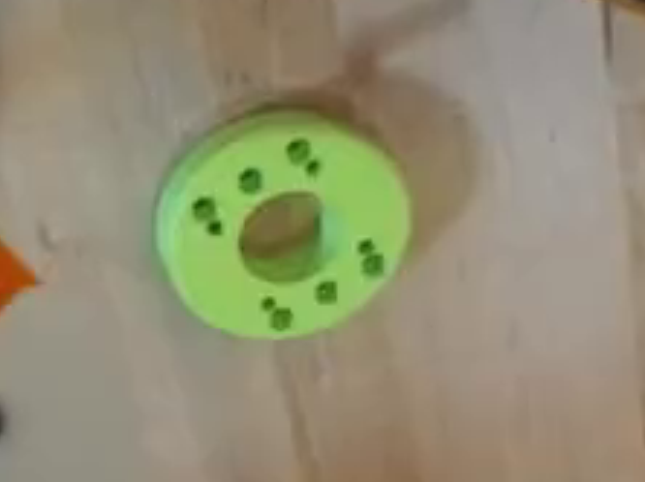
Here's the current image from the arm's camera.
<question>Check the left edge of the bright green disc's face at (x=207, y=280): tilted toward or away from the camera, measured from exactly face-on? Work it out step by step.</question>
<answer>Normal (right, down, forward): [0.37, 0.41, -0.83]
Result: Toward the camera.</answer>
